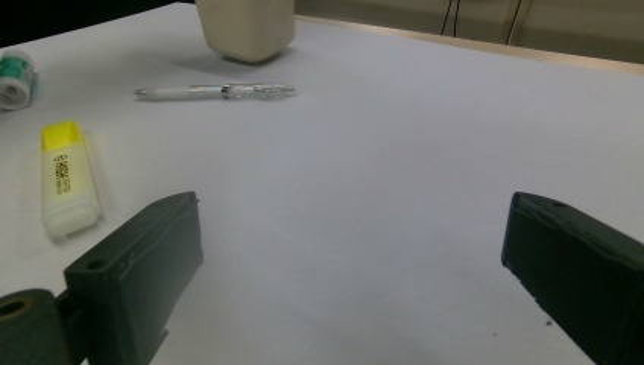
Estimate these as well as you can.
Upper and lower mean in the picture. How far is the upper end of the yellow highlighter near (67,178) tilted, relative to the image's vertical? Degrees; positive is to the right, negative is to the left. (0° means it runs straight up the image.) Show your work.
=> Ends: upper (62,120); lower (72,234)
Result: -5
